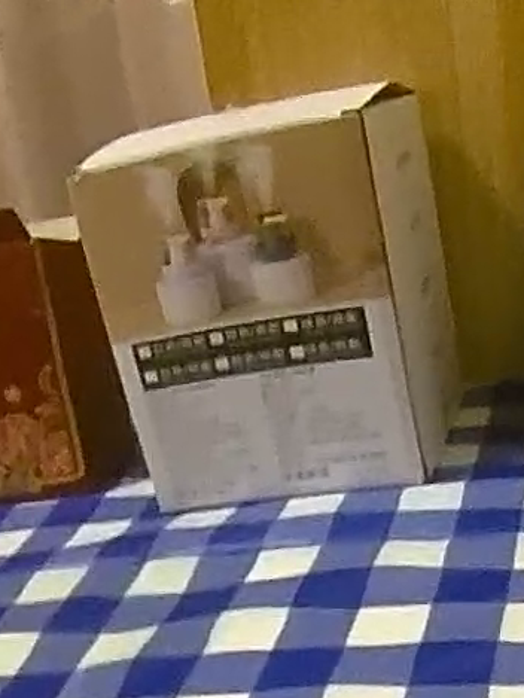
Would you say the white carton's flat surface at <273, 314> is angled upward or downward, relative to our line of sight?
down
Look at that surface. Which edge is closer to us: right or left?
the right edge
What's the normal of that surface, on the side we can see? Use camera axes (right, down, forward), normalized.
[-0.27, 0.29, -0.92]
